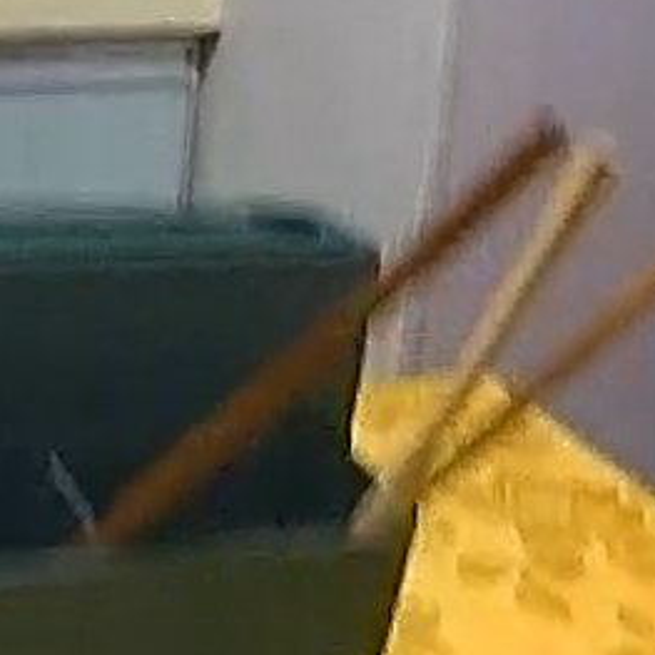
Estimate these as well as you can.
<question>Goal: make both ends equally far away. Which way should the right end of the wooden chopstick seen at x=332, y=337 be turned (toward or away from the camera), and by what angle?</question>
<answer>turn it 11 degrees away from the camera</answer>
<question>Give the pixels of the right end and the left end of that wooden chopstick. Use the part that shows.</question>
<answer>x=561, y=123 and x=95, y=544</answer>
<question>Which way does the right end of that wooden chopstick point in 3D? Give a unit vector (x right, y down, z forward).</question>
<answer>(0.74, -0.65, -0.19)</answer>
